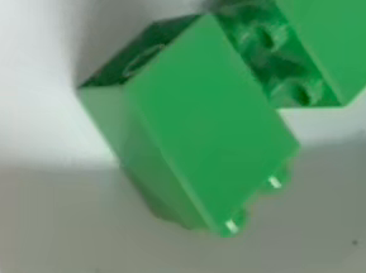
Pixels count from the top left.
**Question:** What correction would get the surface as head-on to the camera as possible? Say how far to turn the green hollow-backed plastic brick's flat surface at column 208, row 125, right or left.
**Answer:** turn it left by 28°

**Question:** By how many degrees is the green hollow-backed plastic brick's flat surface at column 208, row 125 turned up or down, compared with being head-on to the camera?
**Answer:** 0°

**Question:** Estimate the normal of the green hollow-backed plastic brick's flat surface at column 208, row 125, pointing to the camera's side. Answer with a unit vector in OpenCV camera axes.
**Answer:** (0.45, 0.01, -0.89)

